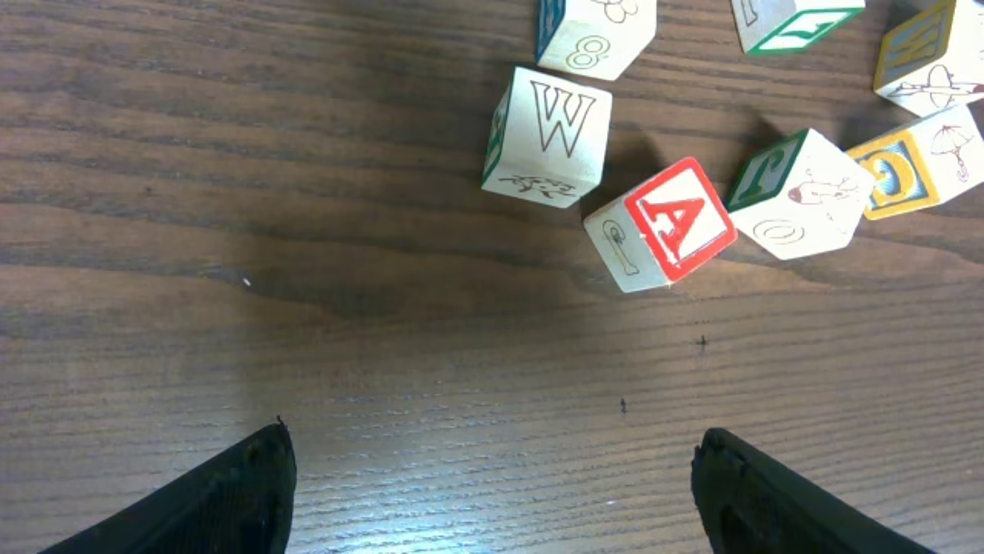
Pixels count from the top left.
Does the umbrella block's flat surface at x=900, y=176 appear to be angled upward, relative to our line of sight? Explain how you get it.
Normal (right, down, forward): (-0.88, 0.41, -0.25)
Result: No.

